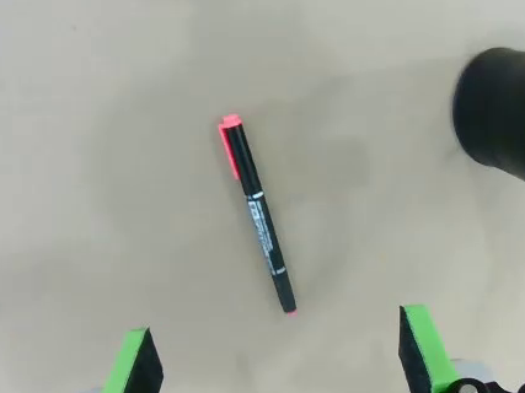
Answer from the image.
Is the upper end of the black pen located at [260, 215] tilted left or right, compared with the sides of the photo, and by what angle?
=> left by 18 degrees
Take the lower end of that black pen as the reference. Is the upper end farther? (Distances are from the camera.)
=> no
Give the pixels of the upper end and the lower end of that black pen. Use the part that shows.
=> [227, 115] and [292, 314]
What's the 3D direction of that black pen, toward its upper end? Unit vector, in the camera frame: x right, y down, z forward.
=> x=-0.29, y=-0.90, z=-0.31
